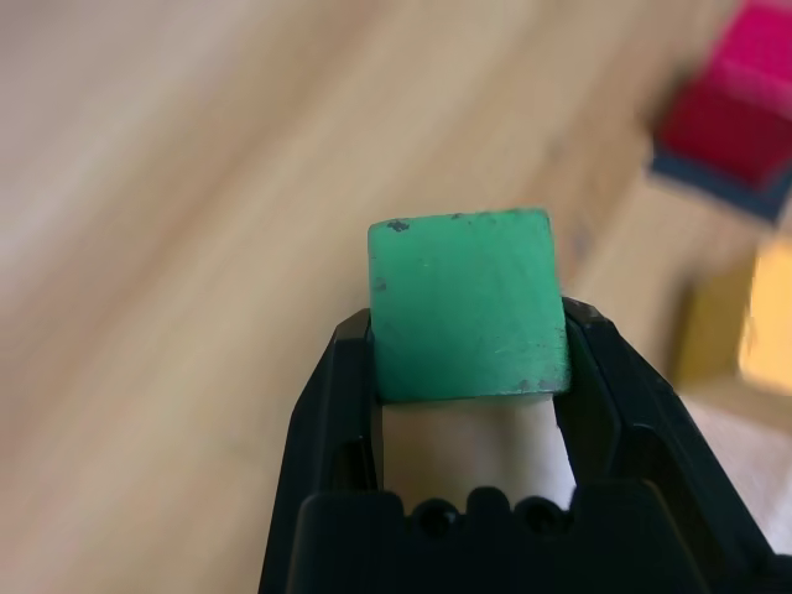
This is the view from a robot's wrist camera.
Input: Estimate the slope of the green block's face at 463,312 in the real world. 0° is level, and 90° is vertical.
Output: 7°.
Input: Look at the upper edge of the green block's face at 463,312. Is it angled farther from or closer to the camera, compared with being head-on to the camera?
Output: Farther.
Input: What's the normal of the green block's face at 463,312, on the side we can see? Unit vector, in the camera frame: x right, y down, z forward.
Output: [-0.09, -0.26, -0.96]
